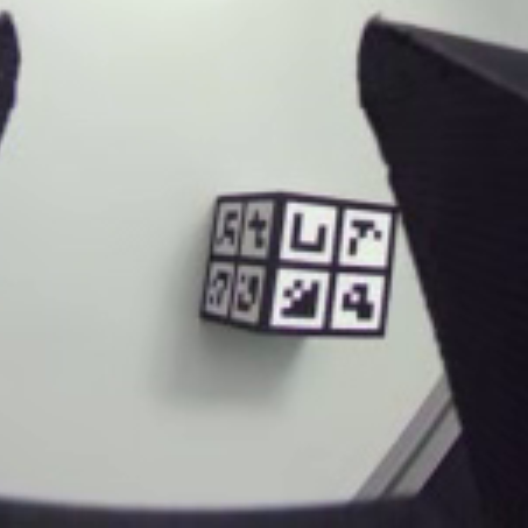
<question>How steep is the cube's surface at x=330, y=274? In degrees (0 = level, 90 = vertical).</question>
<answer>0°</answer>
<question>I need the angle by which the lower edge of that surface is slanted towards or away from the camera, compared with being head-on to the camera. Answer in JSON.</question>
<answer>{"direction": "away", "degrees": 4}</answer>
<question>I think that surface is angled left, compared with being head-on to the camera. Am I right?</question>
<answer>no</answer>
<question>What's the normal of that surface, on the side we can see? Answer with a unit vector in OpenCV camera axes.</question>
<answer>x=0.46, y=0.06, z=-0.89</answer>
